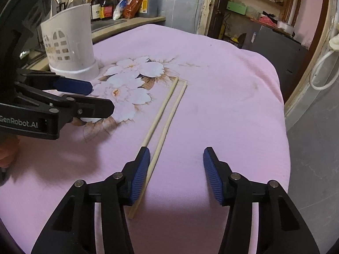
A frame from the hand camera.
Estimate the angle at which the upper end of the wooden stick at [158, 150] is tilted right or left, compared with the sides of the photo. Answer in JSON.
{"direction": "right", "degrees": 21}

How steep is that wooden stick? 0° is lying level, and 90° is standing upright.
1°

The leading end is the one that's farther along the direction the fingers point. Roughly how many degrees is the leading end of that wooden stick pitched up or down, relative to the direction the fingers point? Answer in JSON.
{"direction": "up", "degrees": 32}

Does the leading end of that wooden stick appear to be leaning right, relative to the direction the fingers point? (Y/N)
Y

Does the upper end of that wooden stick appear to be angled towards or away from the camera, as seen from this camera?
away

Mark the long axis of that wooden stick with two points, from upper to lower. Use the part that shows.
[185, 81] and [131, 219]

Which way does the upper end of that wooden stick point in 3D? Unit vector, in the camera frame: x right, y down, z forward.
(0.29, -0.76, 0.58)

